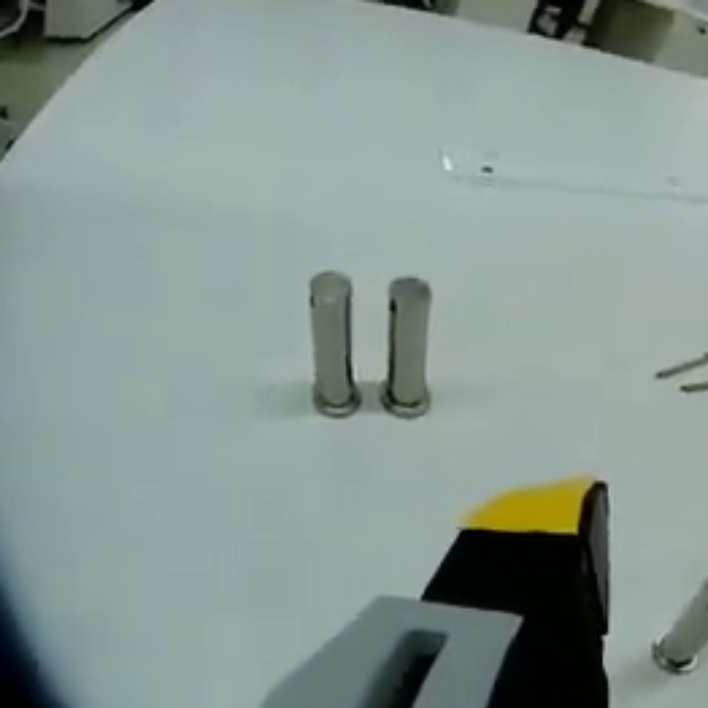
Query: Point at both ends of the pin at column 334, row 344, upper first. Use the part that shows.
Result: column 330, row 271 and column 343, row 417
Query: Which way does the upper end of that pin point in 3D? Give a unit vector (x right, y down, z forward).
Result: (-0.03, -0.75, -0.66)
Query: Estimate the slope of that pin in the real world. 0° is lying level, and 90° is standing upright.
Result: 87 deg
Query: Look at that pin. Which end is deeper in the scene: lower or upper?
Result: The lower end
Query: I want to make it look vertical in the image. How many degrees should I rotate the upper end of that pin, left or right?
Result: Turn it right by 5 deg
